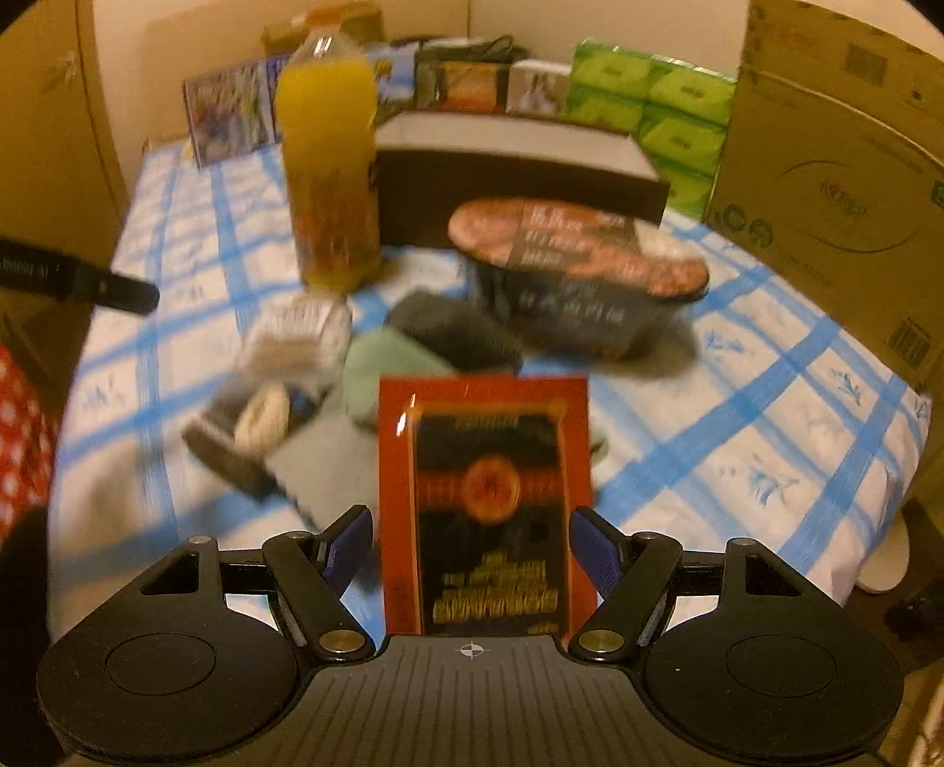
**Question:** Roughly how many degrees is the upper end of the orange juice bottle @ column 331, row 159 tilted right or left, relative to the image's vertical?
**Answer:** 4° left

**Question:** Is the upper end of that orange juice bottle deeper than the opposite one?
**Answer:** no

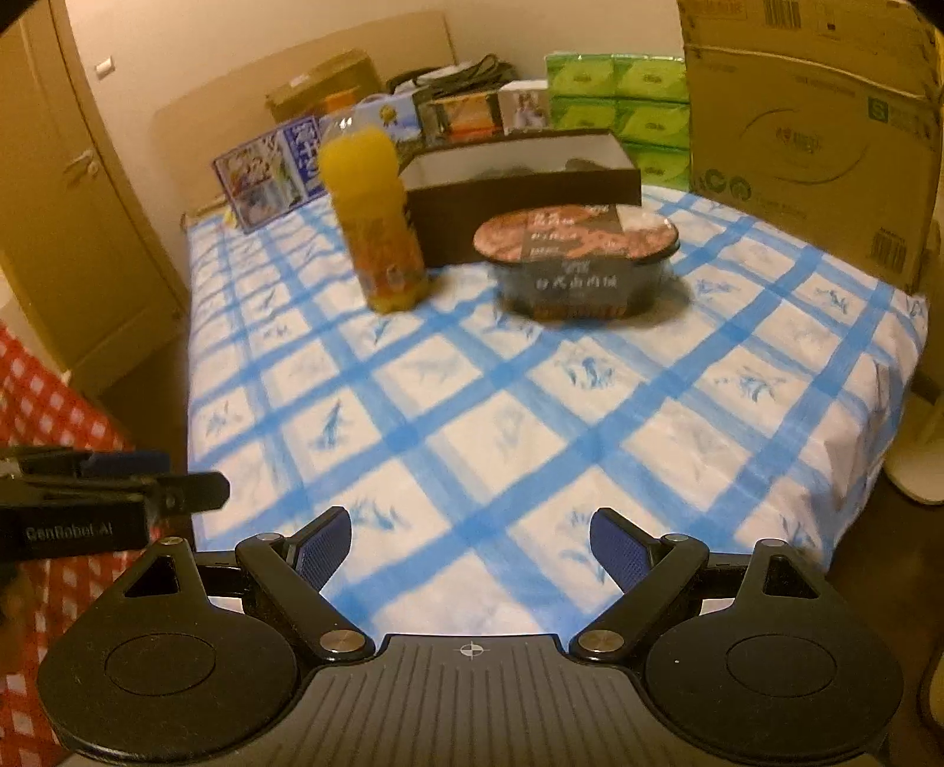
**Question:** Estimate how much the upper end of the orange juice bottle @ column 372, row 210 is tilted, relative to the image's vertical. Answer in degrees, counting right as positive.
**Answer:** -16

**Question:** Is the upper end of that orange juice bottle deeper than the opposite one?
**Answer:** no

